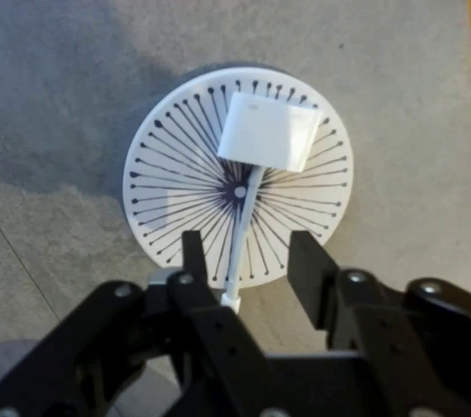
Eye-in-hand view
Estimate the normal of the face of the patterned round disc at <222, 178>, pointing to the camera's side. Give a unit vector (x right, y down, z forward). (0.19, 0.39, -0.90)
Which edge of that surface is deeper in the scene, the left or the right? the right edge
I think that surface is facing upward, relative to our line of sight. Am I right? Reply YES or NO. NO
